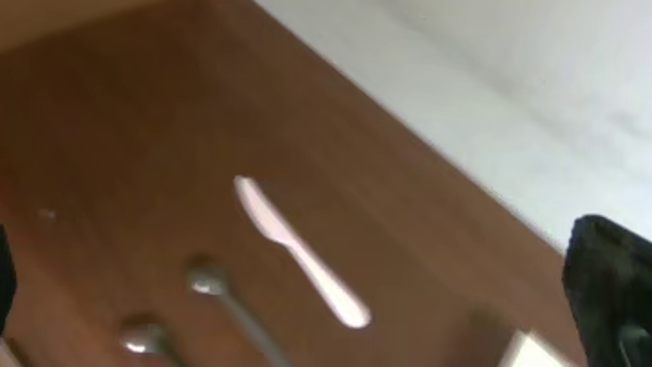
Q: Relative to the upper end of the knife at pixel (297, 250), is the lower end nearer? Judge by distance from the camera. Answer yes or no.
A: yes
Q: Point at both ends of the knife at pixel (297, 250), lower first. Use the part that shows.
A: (365, 326) and (233, 180)
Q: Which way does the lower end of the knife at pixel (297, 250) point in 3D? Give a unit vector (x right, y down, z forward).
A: (0.69, 0.68, -0.26)
